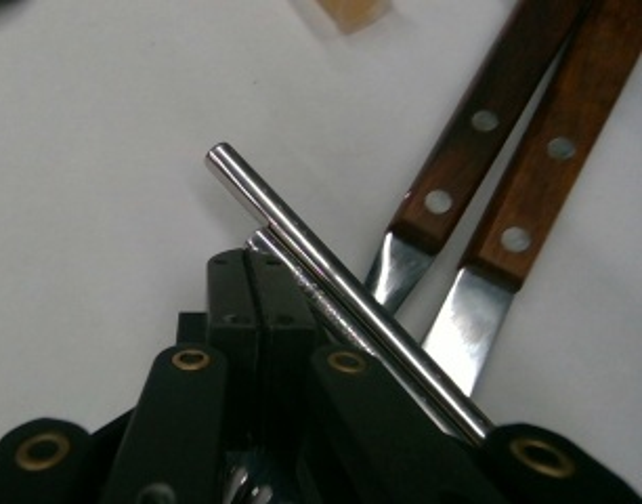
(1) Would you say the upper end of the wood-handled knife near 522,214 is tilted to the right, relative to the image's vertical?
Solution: yes
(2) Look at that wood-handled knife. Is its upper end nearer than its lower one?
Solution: no
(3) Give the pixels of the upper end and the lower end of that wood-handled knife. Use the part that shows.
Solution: 635,0 and 438,379
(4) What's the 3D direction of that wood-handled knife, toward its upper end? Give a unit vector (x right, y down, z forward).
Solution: x=0.48, y=-0.83, z=0.30
